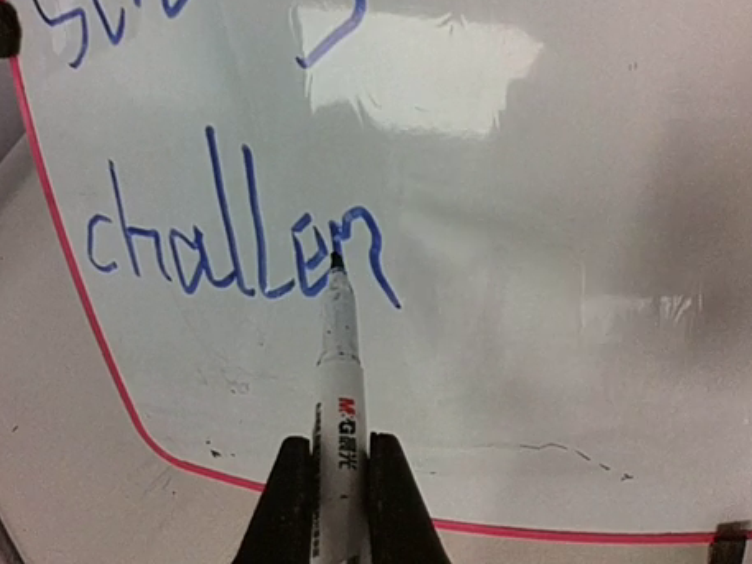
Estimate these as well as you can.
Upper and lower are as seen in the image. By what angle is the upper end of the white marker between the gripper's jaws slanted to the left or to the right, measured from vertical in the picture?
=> To the right by 1°
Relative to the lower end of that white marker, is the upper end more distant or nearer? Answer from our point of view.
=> More distant
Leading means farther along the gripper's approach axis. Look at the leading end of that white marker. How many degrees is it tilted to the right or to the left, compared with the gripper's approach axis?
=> To the right by 1°
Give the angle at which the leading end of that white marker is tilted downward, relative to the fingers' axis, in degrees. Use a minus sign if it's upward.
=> 2
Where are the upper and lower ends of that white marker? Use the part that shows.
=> x=343, y=254 and x=338, y=563
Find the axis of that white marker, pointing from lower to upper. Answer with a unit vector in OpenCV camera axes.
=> x=-0.04, y=-0.59, z=0.81
